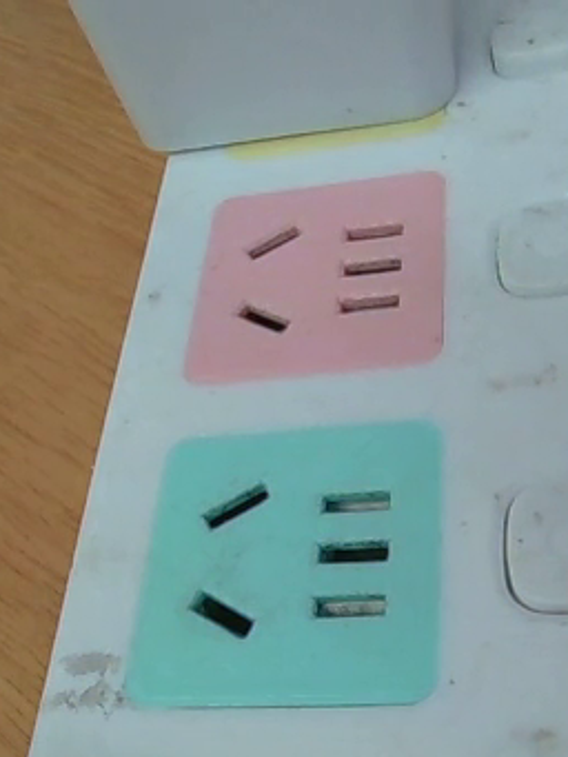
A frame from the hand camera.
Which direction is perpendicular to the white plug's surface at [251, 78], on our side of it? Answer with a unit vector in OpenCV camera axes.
[-0.13, 0.82, -0.56]
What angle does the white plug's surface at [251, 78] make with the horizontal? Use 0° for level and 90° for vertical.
87°
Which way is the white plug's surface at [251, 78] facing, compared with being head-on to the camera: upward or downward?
down
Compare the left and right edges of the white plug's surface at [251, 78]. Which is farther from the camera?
left
